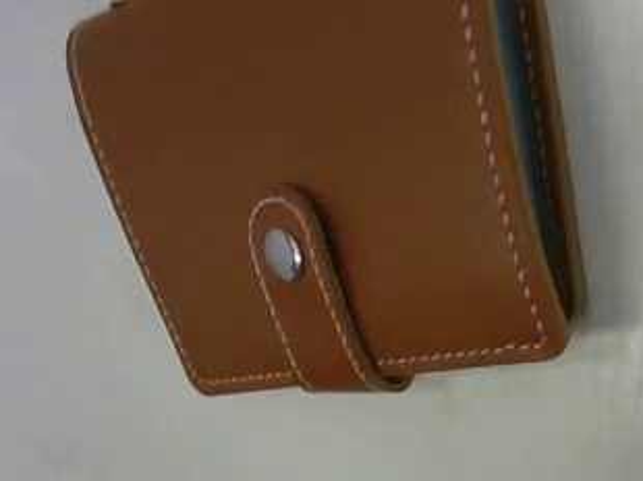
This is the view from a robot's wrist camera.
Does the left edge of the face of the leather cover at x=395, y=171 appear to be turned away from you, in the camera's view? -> yes
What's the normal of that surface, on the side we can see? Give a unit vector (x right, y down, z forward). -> (-0.72, 0.15, -0.68)
